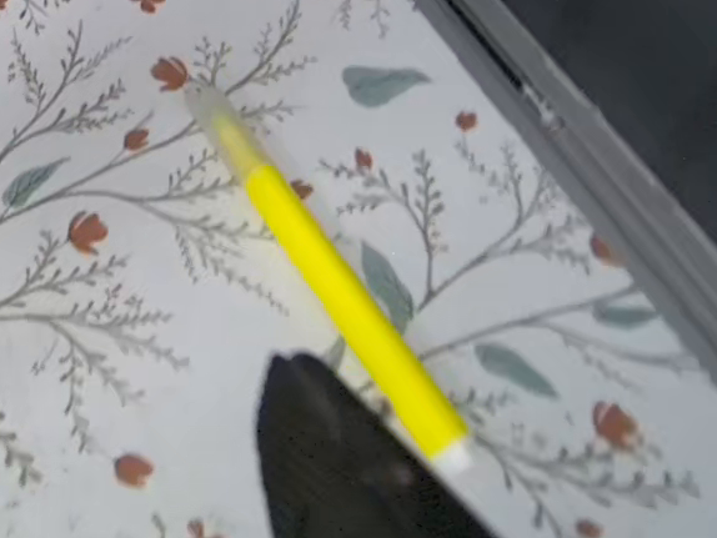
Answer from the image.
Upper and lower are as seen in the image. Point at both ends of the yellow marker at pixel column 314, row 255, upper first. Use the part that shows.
column 194, row 86 and column 465, row 467
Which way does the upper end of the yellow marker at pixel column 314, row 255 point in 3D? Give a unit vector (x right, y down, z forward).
[-0.57, -0.78, 0.24]
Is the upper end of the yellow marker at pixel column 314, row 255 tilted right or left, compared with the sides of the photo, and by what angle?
35 degrees left
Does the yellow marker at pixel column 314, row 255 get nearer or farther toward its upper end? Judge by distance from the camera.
farther
